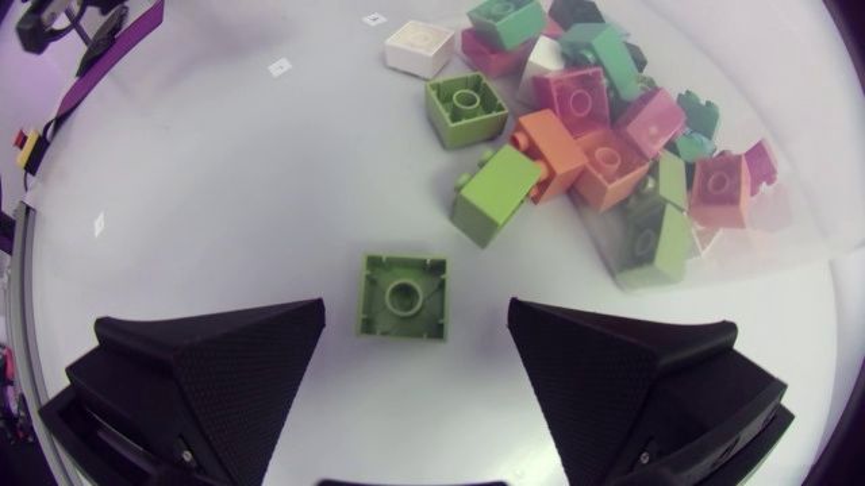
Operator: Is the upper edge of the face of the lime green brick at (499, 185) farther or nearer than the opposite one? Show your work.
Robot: Normal (right, down, forward): [0.01, -0.29, -0.96]
Result: farther
